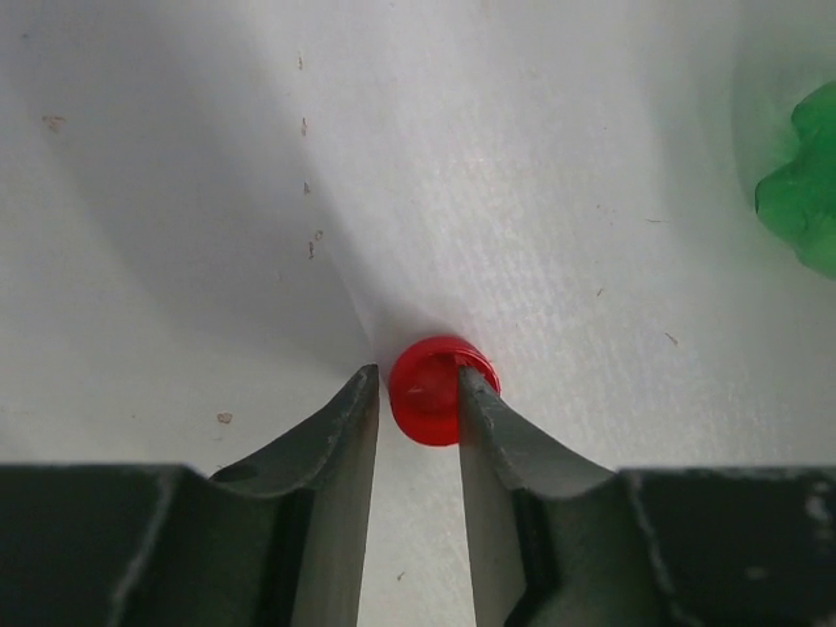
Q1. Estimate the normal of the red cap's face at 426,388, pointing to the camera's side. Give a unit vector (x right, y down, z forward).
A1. x=0.24, y=0.28, z=-0.93

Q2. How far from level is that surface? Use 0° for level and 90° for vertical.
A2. 4°

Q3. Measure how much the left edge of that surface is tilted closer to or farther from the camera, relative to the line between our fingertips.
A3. 14° closer

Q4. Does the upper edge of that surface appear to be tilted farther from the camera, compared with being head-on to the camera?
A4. No

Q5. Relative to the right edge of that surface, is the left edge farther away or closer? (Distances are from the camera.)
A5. Closer

